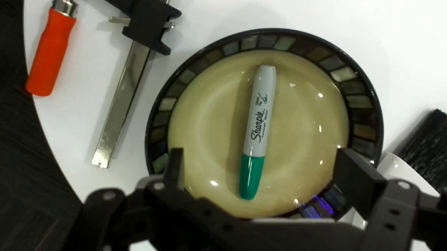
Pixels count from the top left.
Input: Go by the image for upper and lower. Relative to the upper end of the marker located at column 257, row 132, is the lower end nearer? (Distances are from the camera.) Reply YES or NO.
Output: NO
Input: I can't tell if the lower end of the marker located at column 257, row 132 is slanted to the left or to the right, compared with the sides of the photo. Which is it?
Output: Left
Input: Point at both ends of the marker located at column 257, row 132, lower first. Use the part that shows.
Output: column 247, row 199 and column 267, row 65
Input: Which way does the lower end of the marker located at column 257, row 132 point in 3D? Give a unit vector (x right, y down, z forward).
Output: [-0.11, 0.96, 0.27]
